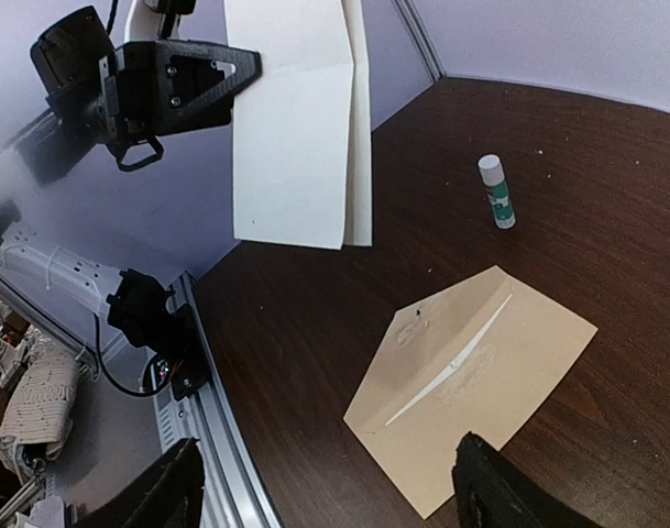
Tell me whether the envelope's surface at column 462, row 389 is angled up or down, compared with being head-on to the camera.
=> up
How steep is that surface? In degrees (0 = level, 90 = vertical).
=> 1°
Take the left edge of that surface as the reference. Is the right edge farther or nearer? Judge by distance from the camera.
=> nearer
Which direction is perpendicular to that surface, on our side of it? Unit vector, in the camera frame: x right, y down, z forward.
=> x=-0.46, y=-0.62, z=-0.63
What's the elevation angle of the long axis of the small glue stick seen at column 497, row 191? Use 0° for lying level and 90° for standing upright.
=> 89°
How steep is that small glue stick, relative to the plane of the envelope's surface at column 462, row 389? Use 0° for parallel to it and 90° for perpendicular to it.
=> 88°
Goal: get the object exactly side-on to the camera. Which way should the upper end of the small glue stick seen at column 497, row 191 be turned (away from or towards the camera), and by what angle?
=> turn it away from the camera by 39°
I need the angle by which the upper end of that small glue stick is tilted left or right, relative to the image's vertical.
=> left by 15°
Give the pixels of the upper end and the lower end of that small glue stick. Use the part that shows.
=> column 486, row 155 and column 506, row 228
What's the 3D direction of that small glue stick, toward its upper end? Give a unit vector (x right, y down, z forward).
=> x=-0.47, y=-0.64, z=-0.61
